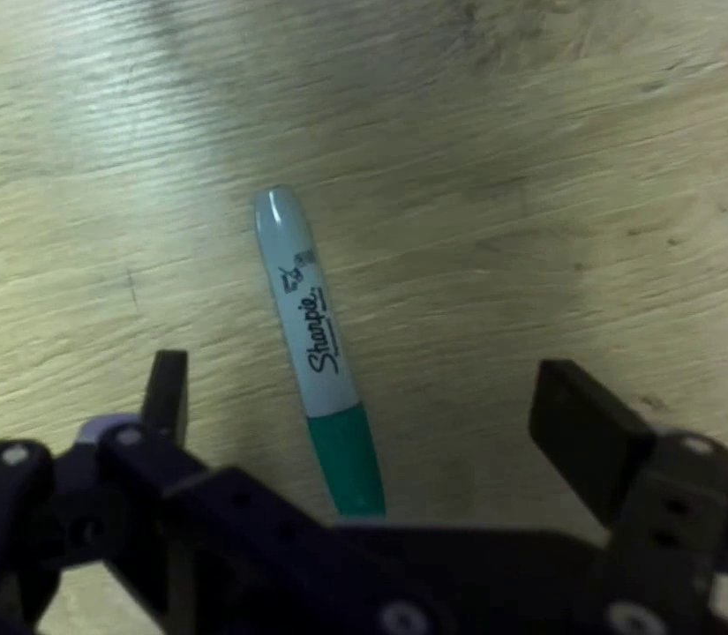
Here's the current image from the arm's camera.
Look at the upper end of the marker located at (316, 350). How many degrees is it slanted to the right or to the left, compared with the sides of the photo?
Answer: left by 15°
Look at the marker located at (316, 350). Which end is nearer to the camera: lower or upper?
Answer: upper
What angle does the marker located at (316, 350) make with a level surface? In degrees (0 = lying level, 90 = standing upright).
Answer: 1°
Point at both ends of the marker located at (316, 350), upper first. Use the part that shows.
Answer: (271, 188) and (363, 519)
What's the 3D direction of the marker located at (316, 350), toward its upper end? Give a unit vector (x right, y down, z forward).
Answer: [-0.25, -0.95, -0.17]
